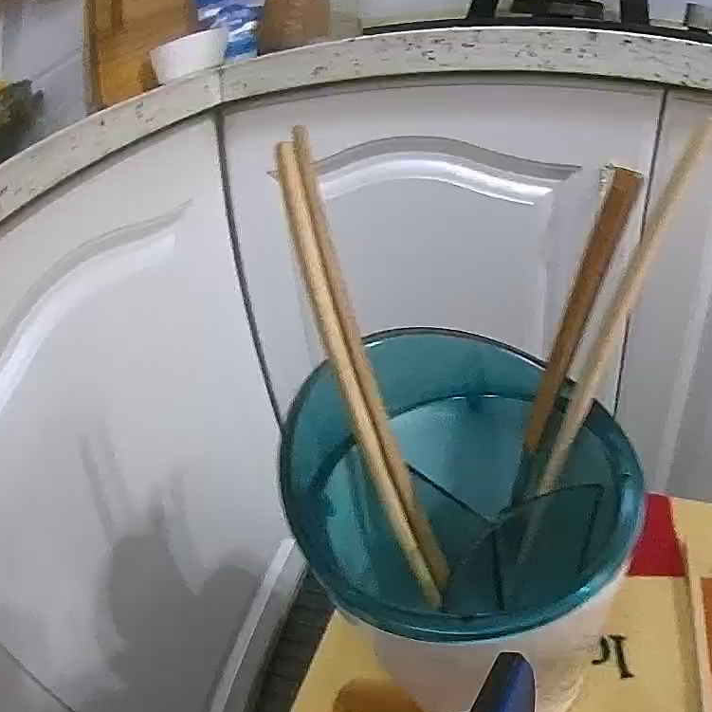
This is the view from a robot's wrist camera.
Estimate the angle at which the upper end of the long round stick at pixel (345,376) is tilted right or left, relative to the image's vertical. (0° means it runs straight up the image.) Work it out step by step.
Ends: upper (284,141); lower (436,605)
Result: 18 degrees left
